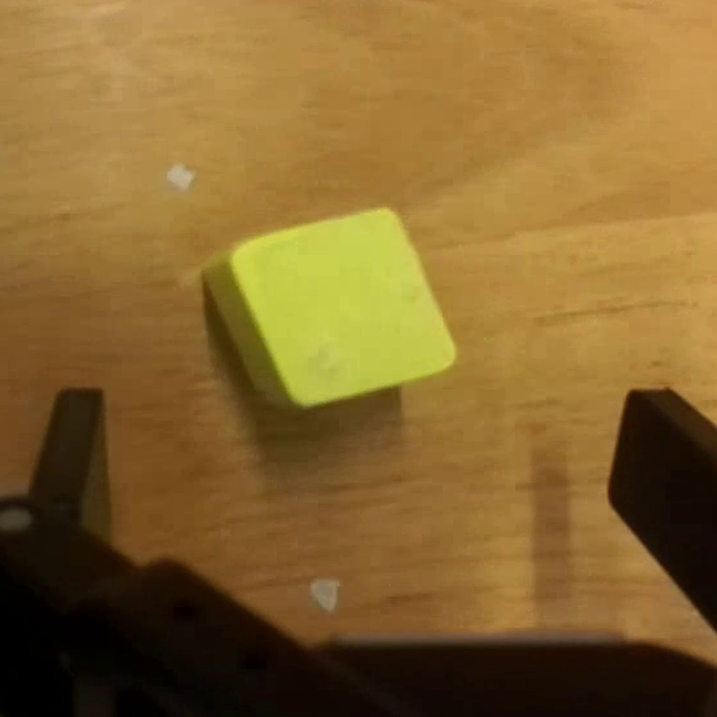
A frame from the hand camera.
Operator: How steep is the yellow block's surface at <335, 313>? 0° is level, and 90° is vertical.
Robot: 2 deg.
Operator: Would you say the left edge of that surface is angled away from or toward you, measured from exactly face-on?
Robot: Toward me.
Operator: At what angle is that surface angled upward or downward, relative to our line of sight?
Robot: 3 deg upward.
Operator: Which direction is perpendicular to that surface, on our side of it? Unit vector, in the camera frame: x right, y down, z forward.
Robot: x=0.32, y=-0.01, z=-0.95
